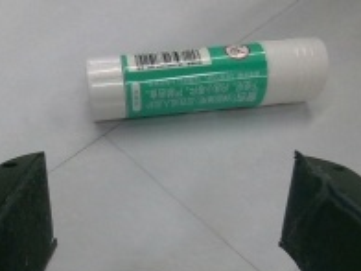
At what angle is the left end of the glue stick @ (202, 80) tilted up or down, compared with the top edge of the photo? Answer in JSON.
{"direction": "down", "degrees": 6}

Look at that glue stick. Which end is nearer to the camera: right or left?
the left end

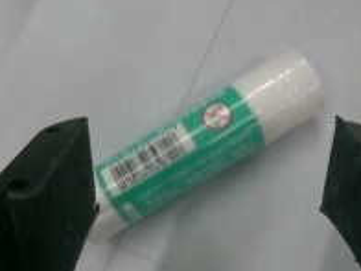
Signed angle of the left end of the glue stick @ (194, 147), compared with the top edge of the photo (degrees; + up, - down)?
-32

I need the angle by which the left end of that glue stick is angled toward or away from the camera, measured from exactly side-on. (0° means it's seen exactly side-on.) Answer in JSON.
{"direction": "toward", "degrees": 3}

